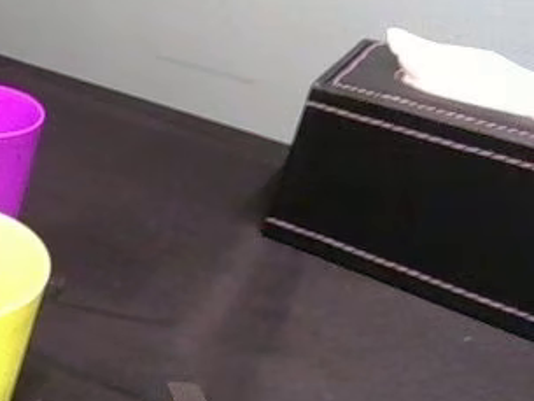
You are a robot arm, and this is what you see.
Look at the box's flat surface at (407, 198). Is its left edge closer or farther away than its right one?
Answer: Farther away
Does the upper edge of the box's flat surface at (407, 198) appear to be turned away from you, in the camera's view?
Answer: No
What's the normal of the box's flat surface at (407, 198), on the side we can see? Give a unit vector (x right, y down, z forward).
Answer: (-0.31, 0.37, -0.88)
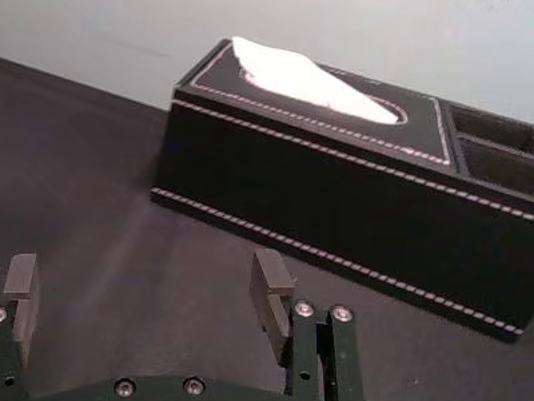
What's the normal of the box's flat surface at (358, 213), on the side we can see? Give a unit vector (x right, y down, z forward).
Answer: (-0.21, 0.51, -0.83)
